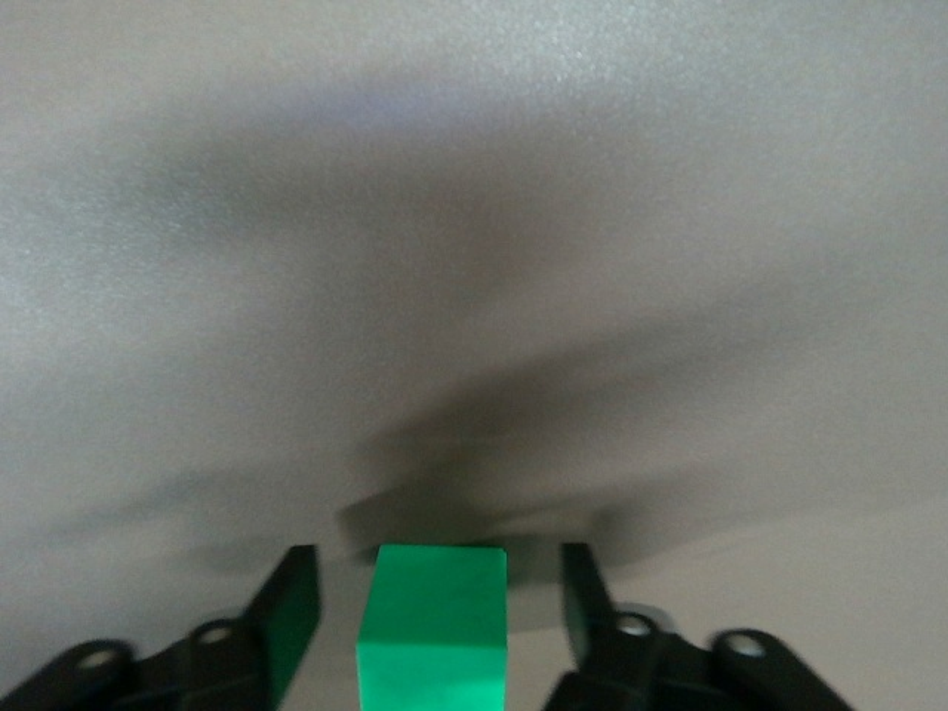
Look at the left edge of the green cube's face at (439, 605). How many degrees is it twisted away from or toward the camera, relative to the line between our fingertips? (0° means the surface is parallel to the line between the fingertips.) 0 degrees
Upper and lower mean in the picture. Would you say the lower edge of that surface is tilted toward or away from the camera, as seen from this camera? toward
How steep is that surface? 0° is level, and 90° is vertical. 86 degrees
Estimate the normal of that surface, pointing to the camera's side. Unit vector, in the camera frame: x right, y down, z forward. [-0.01, -0.89, -0.46]
